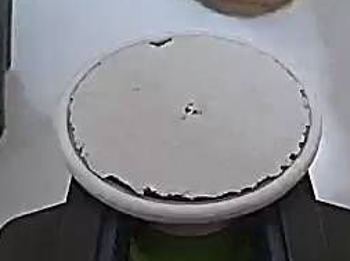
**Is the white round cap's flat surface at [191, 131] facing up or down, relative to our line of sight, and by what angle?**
up by 39°

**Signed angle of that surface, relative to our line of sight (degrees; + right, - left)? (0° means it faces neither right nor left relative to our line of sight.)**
1

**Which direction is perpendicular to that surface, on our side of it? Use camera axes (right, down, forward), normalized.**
(0.00, -0.64, -0.77)

